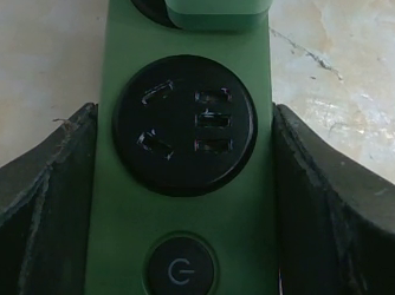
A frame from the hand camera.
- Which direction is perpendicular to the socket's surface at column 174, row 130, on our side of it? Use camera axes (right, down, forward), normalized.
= [0.00, -0.22, -0.98]
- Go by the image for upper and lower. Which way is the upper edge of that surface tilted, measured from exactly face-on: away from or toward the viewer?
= away
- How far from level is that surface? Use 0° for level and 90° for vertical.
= 0 degrees
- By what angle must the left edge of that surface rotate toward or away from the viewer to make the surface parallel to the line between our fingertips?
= turn it toward the viewer by 1 degree
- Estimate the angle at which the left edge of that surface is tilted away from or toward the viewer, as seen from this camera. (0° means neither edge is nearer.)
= away by 2 degrees
